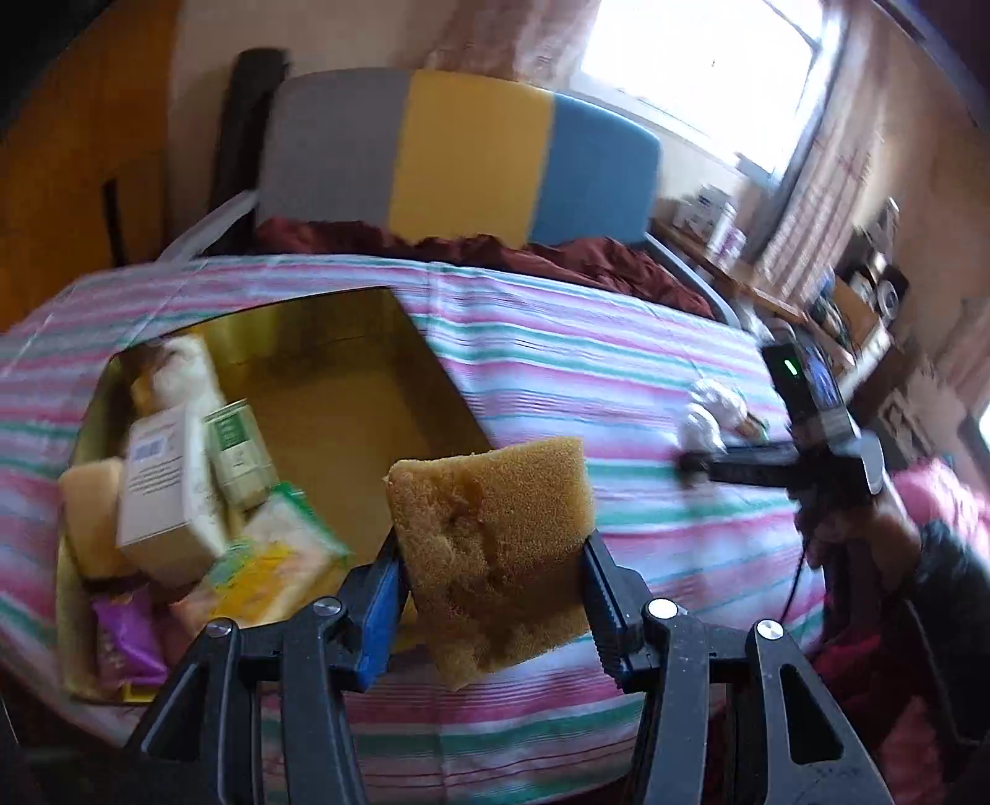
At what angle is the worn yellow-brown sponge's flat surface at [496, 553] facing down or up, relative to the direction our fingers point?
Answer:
up by 23 degrees
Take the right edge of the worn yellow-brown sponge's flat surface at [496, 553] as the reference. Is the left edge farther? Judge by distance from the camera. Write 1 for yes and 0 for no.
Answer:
0
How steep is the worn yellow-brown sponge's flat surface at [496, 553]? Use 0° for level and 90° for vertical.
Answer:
35 degrees
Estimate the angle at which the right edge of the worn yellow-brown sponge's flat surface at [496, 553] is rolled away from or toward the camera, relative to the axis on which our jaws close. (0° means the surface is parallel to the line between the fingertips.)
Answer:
away from the camera by 8 degrees
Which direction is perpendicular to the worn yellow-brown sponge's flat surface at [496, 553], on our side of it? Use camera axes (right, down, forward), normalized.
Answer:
[0.15, -0.21, -0.97]
